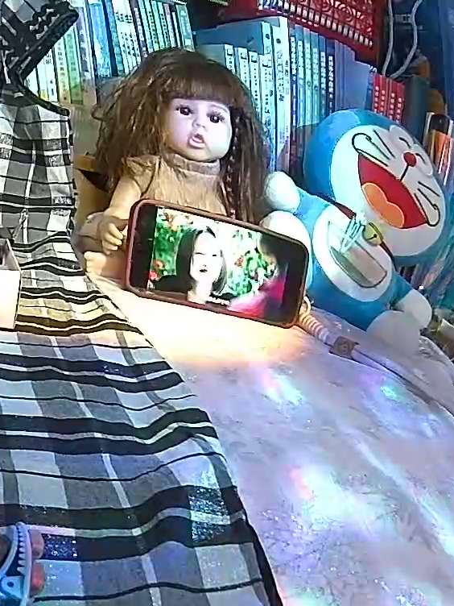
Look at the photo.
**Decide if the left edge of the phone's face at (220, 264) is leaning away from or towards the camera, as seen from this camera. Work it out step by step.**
Normal (right, down, forward): (0.42, 0.18, -0.89)
Result: towards the camera

